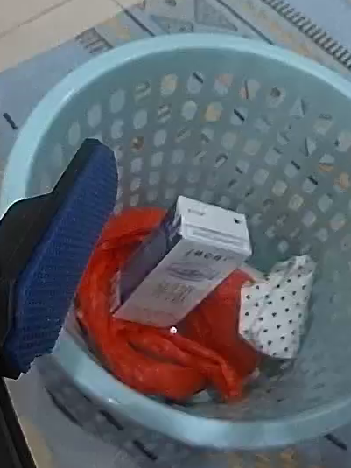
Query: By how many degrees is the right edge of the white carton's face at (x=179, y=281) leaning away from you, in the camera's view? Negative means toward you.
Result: 4
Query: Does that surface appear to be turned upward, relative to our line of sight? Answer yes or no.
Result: No
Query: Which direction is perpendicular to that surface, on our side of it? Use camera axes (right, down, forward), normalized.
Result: [0.02, 0.79, -0.61]
